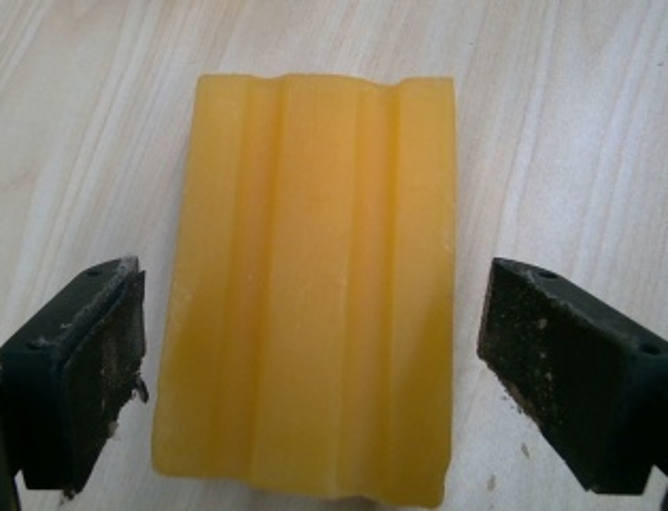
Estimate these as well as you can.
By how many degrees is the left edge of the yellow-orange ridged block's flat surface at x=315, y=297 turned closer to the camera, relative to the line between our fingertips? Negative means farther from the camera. -7
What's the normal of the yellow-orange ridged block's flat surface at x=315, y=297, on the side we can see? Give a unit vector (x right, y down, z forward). [0.01, -0.18, -0.98]
